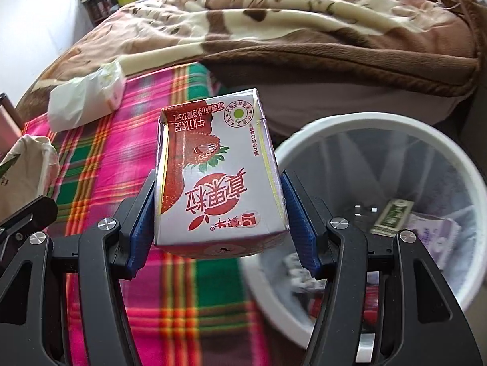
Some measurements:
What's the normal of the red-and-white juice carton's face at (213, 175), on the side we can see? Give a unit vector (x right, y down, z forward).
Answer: x=-0.13, y=-0.42, z=-0.90
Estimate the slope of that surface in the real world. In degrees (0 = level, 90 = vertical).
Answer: 11 degrees.
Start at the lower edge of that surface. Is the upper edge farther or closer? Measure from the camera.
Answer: Farther.
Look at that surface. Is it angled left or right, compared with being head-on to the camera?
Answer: Left.
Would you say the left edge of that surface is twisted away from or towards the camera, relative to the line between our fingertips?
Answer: Away.
